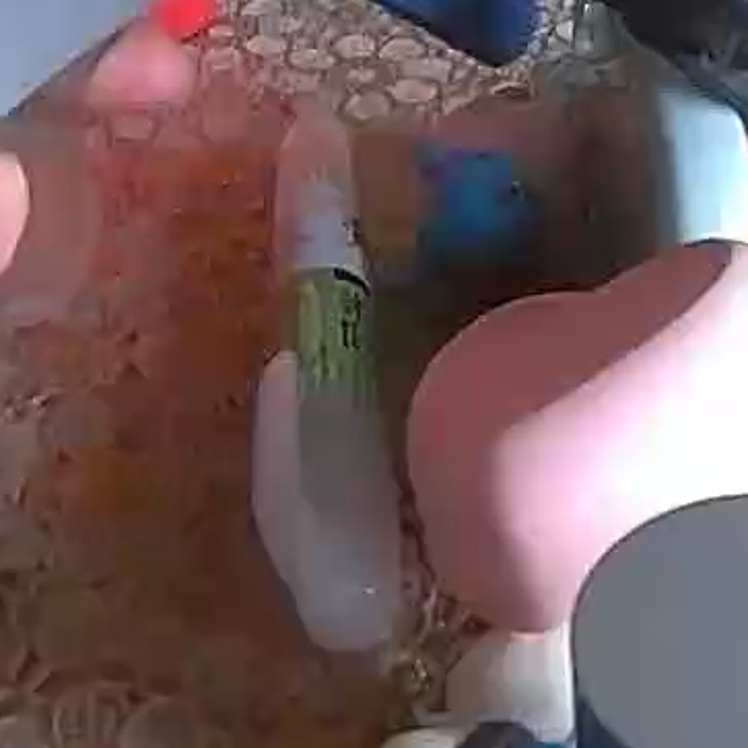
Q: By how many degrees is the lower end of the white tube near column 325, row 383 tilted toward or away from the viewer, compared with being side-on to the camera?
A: toward by 52°
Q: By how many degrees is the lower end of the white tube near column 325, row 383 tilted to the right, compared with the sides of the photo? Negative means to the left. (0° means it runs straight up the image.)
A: 3
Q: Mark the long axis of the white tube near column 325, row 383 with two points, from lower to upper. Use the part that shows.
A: column 345, row 655 and column 316, row 111
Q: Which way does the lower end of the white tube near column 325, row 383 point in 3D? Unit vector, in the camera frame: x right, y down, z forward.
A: (0.06, 0.64, -0.77)
